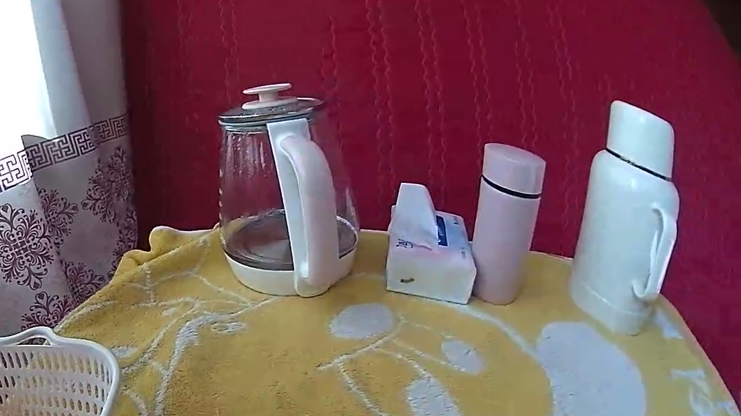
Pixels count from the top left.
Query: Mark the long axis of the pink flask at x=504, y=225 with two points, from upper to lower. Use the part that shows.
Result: x=514, y=146 and x=488, y=302
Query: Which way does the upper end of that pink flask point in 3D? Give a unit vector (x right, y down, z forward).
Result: (0.03, -0.92, -0.38)
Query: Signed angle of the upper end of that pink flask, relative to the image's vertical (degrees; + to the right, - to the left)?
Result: 9
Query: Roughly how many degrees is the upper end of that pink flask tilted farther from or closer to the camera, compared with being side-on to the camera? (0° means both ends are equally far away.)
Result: 22° closer
